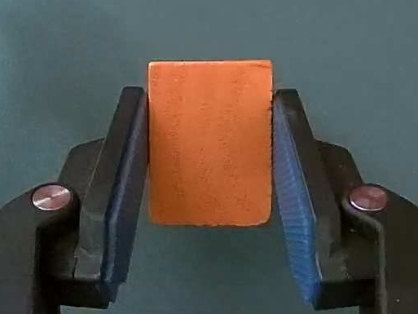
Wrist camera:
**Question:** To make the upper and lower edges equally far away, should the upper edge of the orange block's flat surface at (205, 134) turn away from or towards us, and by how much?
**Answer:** Turn it away from us by 3 degrees

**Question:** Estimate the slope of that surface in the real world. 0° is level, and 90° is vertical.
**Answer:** 27 degrees

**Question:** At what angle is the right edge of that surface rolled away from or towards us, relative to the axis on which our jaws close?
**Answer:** Towards by 7 degrees

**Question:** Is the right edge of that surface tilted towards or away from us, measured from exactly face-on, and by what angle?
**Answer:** Towards by 7 degrees

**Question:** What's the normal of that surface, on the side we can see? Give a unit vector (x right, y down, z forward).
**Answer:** [-0.11, 0.09, -0.99]

